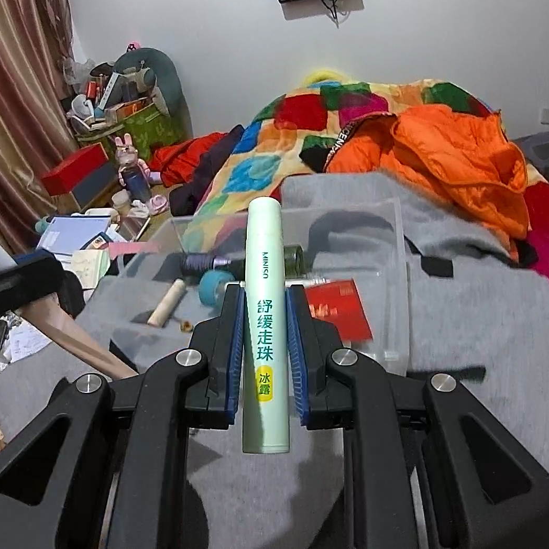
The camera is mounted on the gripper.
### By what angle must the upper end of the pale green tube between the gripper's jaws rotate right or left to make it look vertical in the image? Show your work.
Ends: upper (266, 197); lower (267, 453)
Result: 0 degrees

